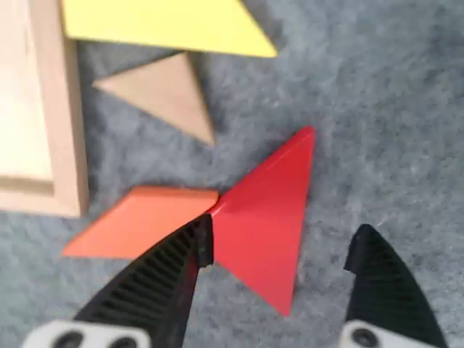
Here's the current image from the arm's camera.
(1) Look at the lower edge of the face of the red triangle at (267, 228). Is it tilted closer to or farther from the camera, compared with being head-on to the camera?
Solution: Farther from the camera
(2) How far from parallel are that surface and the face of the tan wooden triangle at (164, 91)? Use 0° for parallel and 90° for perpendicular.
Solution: 4 deg
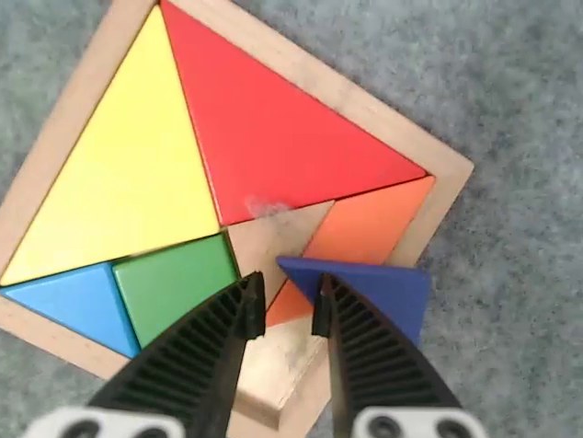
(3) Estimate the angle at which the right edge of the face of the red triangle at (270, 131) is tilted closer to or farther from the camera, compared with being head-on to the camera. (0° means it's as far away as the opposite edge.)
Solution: Farther from the camera by 3 deg
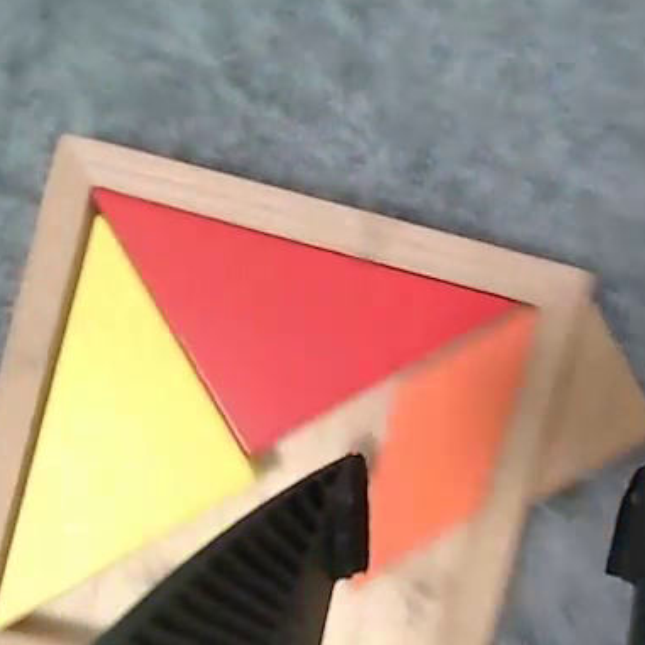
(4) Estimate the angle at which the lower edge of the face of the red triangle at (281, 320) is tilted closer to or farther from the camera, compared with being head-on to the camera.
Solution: Closer to the camera by 1 deg
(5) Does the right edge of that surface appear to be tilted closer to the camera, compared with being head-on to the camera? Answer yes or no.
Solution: Yes
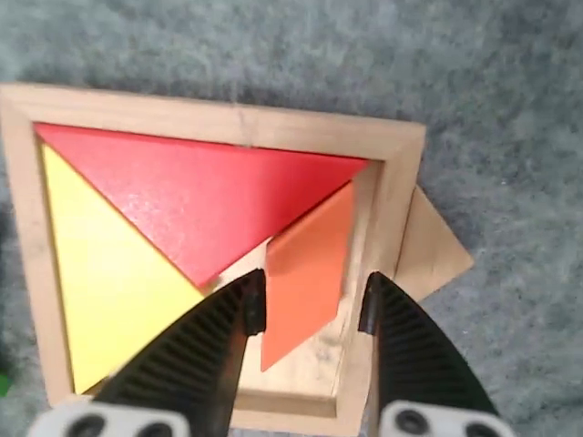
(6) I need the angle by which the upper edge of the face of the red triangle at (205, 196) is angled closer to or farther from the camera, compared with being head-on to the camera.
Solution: Closer to the camera by 20 deg
